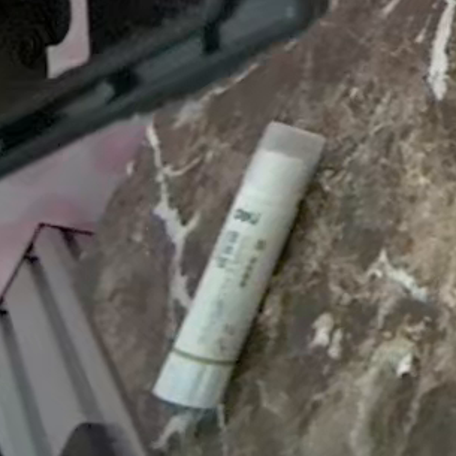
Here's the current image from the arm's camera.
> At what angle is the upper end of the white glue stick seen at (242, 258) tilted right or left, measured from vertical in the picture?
Right by 22°
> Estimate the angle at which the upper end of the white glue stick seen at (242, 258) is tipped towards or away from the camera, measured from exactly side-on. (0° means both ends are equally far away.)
Towards the camera by 6°
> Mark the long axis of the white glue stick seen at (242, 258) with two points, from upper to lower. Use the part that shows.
(296, 127) and (182, 407)
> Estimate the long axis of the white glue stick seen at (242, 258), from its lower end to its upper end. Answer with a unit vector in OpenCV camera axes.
(0.32, -0.94, -0.09)
